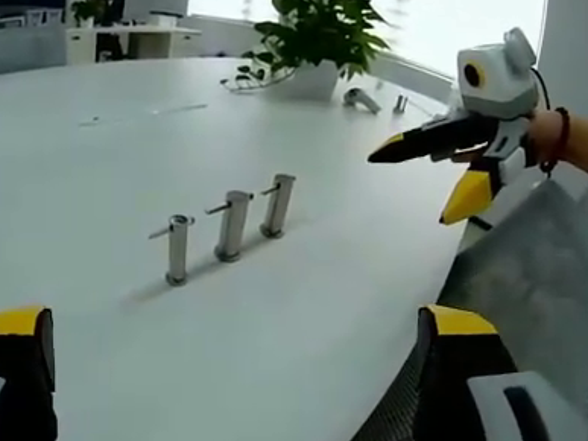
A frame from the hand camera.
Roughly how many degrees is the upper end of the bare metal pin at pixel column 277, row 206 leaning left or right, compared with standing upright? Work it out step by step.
Ends: upper column 284, row 174; lower column 270, row 238
Axis, lower to upper (right, down, forward): (0.22, -0.86, -0.46)
Up: (0.24, -0.80, -0.55)
Result: Left by 2°.
